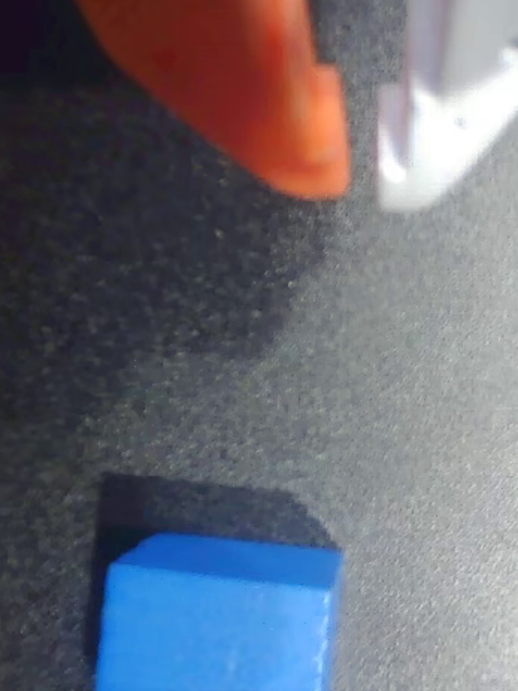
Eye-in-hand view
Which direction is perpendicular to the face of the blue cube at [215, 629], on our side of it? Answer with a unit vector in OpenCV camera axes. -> [-0.11, -0.16, -0.98]
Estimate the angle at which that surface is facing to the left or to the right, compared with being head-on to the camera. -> left by 8 degrees
